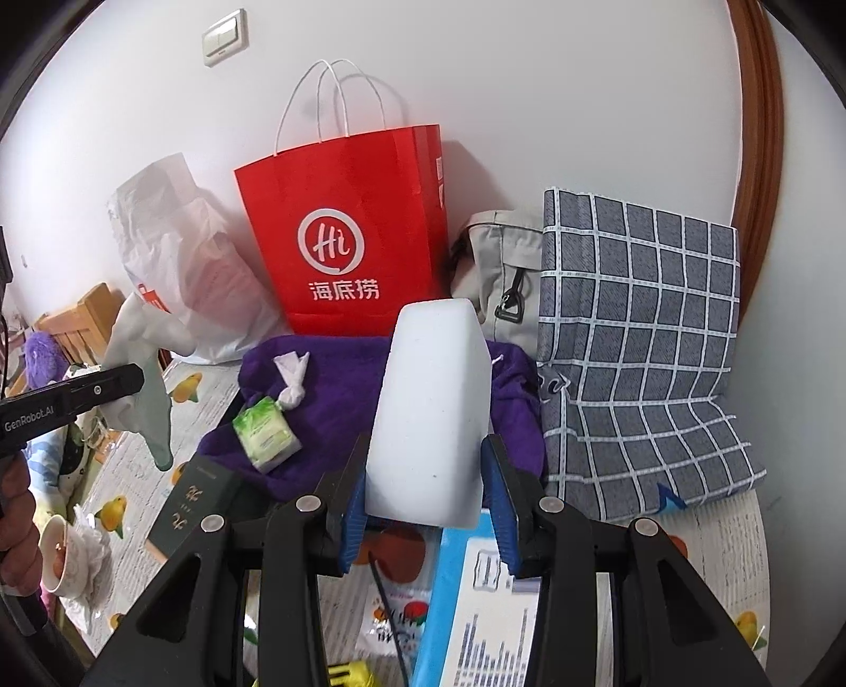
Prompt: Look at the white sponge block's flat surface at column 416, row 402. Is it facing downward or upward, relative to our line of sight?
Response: up

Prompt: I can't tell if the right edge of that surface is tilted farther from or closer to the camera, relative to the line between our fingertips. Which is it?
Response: closer

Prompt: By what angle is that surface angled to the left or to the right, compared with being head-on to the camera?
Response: 14° left

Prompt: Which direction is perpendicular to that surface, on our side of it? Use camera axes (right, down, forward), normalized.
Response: x=-0.20, y=-0.54, z=-0.81

